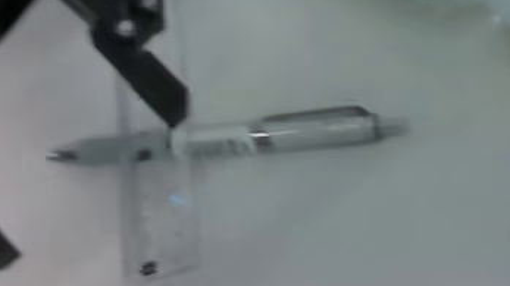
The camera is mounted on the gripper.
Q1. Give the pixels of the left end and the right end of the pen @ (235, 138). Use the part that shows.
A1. (47, 156) and (406, 122)

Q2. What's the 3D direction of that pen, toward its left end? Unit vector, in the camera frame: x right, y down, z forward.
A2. (-0.94, 0.08, 0.32)

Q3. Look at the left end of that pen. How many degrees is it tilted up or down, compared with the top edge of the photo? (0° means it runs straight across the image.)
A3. down by 5 deg

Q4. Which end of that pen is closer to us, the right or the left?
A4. the right end

